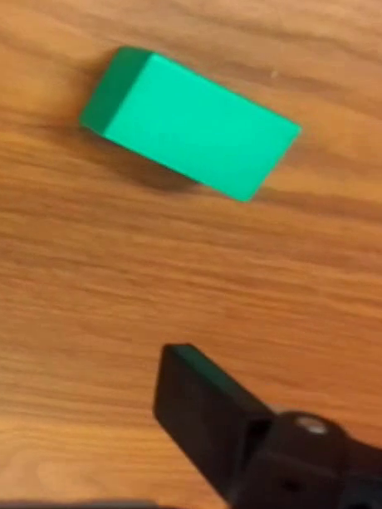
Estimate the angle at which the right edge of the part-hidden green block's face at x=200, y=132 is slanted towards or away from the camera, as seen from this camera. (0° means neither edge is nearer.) Away by 26 degrees.
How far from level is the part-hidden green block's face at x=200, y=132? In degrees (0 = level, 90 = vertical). 1 degree.
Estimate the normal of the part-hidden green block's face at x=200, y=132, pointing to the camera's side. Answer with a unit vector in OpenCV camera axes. (0.41, 0.37, -0.83)
